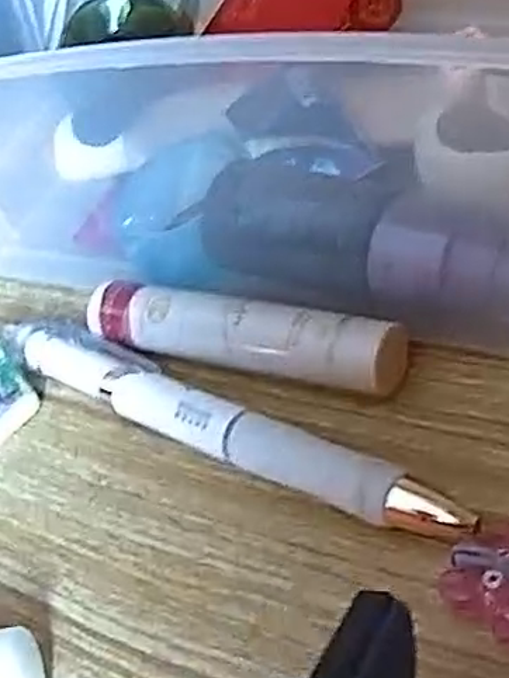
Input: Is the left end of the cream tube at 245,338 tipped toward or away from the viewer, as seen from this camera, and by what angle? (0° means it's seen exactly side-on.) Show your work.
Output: Ends: left 85,308; right 407,368
Axis, right to left (right, down, forward): x=-0.80, y=-0.15, z=0.58
Result: 38° away
